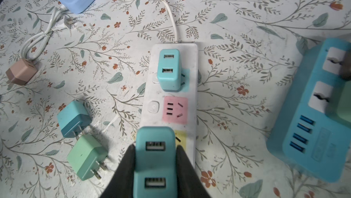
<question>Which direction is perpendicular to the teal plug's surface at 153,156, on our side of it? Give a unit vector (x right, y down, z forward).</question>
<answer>x=0.10, y=-0.19, z=-0.98</answer>
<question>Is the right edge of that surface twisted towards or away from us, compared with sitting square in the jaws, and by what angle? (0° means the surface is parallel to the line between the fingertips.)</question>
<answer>3 deg towards us.</answer>
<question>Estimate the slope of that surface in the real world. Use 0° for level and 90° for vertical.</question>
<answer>10 deg.</answer>
